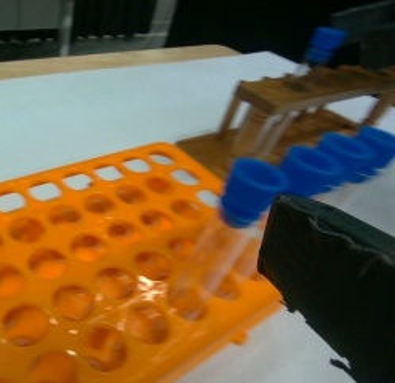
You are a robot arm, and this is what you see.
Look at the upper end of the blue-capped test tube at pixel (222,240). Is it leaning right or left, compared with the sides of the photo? right
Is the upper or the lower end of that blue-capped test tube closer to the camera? the upper end
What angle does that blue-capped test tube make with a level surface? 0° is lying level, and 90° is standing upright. 83°
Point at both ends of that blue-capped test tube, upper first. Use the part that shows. (267,163) and (179,314)
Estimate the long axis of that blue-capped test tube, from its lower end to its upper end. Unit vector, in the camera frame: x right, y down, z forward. x=0.27, y=-0.70, z=-0.66
